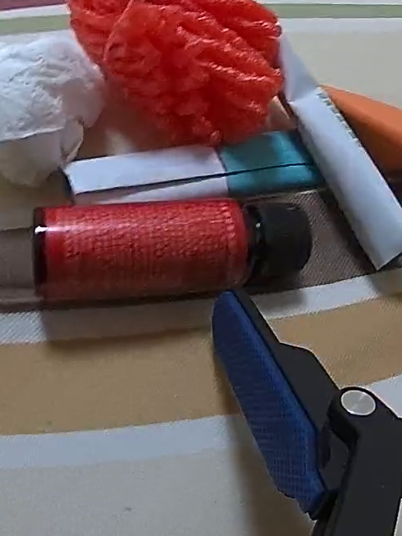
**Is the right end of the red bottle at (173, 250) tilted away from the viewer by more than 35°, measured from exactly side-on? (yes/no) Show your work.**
Ends: right (313, 239); left (33, 256)
Axis, left to right (right, down, forward): x=0.96, y=-0.06, z=0.29
Result: No.

